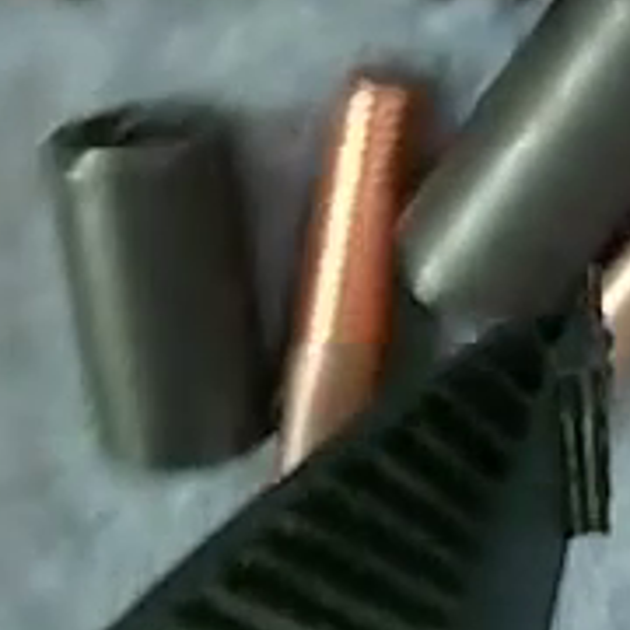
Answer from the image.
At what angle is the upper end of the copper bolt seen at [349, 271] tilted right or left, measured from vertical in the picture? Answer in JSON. {"direction": "right", "degrees": 10}
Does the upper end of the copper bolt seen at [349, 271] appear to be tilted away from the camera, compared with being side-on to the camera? no
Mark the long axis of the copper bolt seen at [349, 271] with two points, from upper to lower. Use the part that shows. [384, 75] and [312, 474]
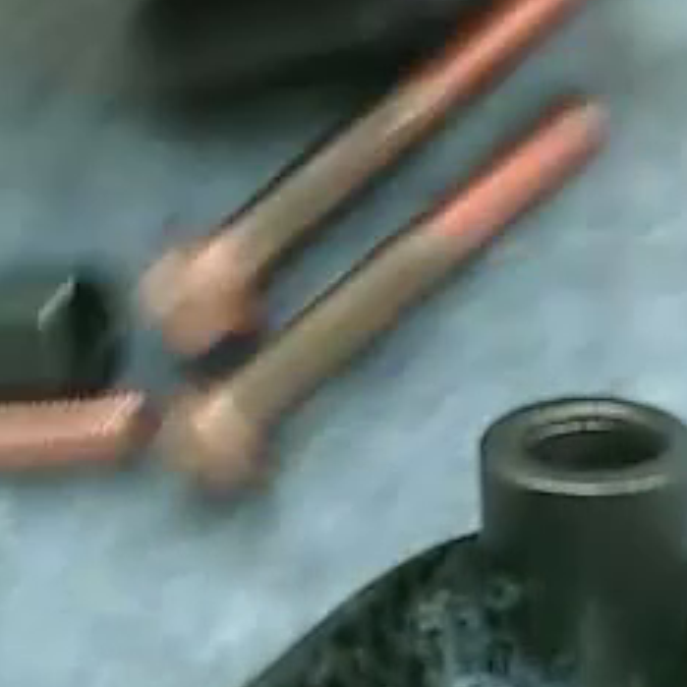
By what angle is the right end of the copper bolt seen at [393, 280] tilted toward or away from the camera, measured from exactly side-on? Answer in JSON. {"direction": "toward", "degrees": 5}
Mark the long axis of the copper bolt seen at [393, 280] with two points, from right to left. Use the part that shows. [601, 106] and [172, 465]
